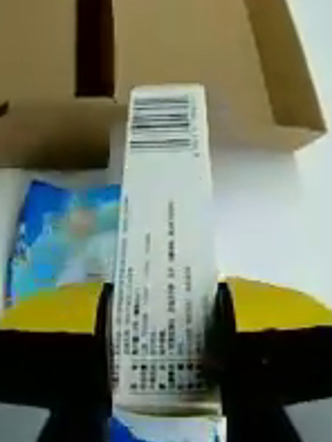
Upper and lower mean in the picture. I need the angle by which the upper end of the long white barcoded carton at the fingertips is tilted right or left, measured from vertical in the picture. right by 3 degrees
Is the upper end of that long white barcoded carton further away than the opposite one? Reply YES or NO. YES
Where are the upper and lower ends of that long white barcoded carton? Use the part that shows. x=171, y=85 and x=155, y=413
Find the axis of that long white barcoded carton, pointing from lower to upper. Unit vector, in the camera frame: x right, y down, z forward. x=0.04, y=-0.81, z=0.58
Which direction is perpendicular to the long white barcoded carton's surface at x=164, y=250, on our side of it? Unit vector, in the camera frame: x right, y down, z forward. x=-0.02, y=-0.58, z=-0.82
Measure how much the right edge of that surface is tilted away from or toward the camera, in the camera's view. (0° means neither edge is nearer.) toward by 1 degree
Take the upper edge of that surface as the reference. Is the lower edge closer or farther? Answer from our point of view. closer
